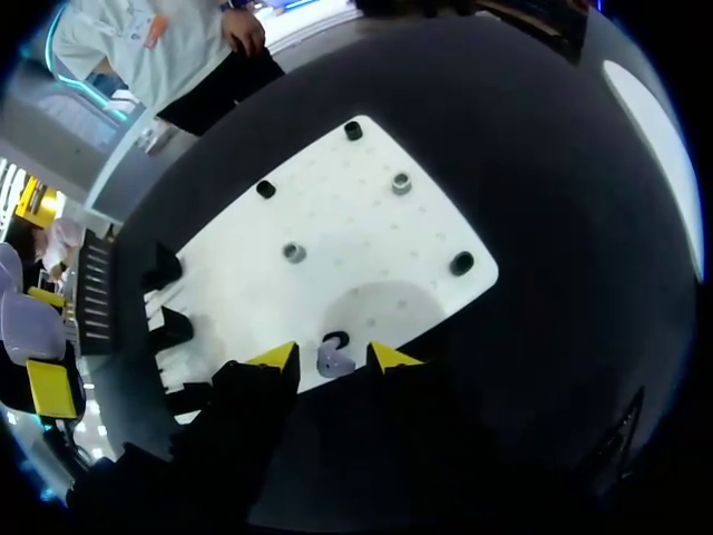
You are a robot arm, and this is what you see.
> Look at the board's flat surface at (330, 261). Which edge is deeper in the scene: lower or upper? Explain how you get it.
Normal (right, down, forward): x=-0.25, y=-0.23, z=-0.94
Result: The upper edge.
